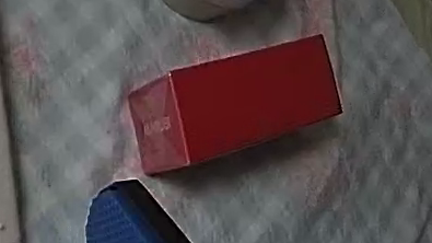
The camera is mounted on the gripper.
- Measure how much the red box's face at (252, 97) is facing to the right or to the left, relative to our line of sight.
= 38° right
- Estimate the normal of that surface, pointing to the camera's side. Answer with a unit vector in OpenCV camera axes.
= x=0.57, y=-0.10, z=-0.81
